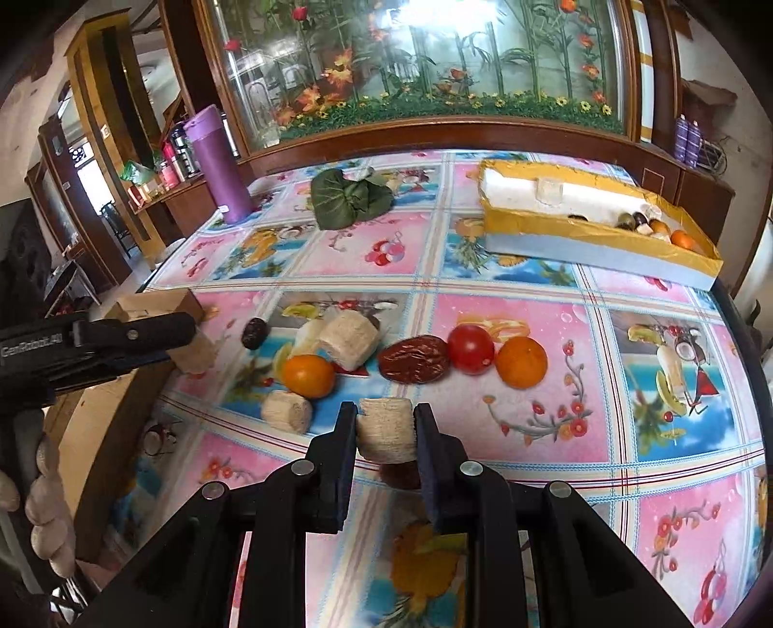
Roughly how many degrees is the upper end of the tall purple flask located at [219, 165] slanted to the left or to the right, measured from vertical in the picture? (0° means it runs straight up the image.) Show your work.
Ends: upper [200, 110]; lower [241, 220]
Result: 21 degrees left.
